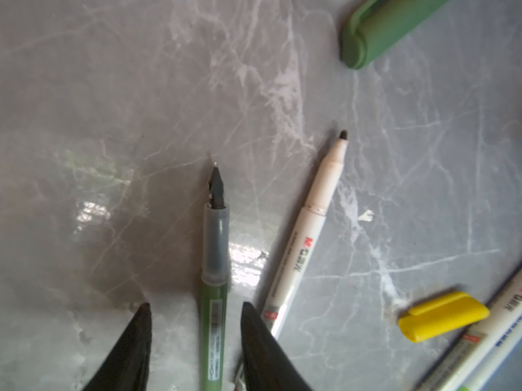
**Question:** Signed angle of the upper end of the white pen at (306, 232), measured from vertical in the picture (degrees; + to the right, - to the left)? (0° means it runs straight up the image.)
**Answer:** 22

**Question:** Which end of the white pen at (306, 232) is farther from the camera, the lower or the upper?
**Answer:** lower

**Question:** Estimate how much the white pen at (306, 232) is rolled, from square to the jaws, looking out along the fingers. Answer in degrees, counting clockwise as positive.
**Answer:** 18

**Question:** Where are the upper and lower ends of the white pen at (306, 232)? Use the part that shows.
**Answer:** (346, 130) and (266, 331)

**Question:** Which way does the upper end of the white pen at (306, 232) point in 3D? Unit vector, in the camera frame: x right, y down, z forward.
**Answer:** (0.34, -0.93, -0.12)

